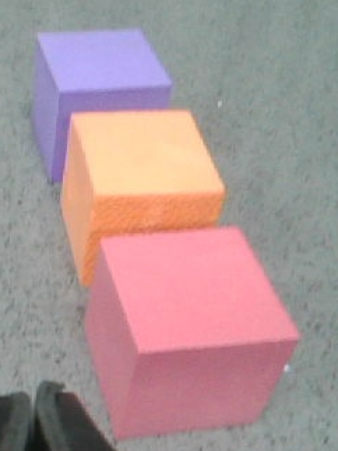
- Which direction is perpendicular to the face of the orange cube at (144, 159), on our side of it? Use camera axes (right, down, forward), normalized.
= [0.18, -0.74, -0.65]
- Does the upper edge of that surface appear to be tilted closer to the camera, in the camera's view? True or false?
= False
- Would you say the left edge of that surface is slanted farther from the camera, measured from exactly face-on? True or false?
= False
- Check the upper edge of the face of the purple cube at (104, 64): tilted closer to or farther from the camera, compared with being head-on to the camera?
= Farther from the camera
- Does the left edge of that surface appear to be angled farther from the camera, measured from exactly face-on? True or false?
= False
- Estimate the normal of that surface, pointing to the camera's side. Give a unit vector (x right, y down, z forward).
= [0.18, -0.74, -0.65]
